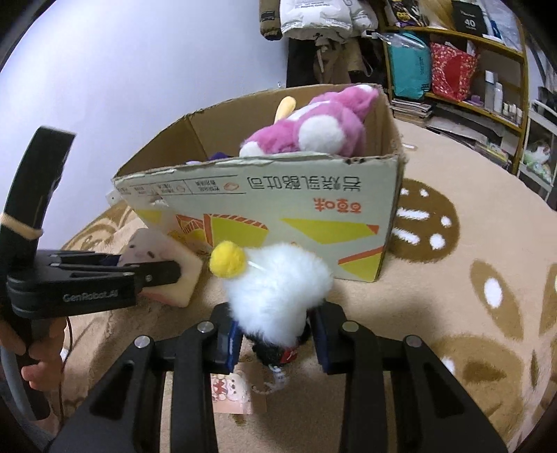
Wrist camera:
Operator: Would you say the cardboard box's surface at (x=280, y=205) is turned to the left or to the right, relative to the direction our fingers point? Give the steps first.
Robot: Normal (right, down, forward): [-0.29, 0.77, -0.57]
Fingers: [-0.01, -0.23, 0.97]
Result: Left
